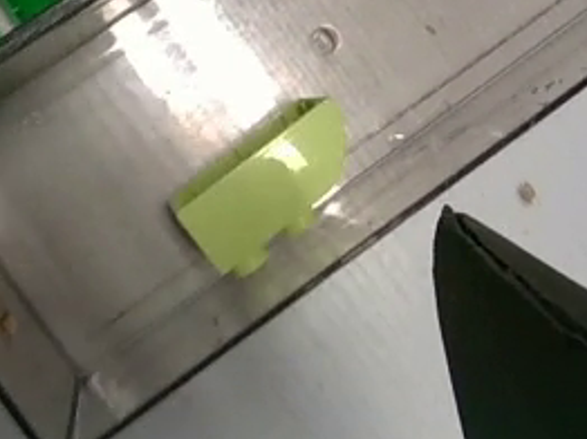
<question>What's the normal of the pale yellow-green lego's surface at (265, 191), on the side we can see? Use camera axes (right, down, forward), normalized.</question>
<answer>(0.19, 0.09, -0.98)</answer>
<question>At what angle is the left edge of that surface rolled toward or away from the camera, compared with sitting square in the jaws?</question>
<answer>7 deg toward the camera</answer>
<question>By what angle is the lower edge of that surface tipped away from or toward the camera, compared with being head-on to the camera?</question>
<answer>3 deg away from the camera</answer>
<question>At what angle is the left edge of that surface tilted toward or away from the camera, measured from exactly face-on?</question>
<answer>9 deg toward the camera</answer>
